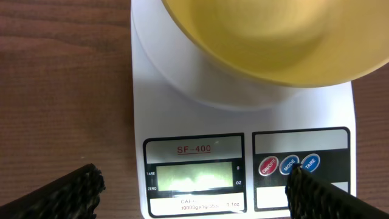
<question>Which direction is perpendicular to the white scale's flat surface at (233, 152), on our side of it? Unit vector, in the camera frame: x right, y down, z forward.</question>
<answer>[0.01, 0.04, -1.00]</answer>
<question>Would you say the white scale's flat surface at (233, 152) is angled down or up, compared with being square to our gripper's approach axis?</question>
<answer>up</answer>
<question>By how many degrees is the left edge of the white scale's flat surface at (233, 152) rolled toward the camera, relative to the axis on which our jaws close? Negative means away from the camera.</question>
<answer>1</answer>
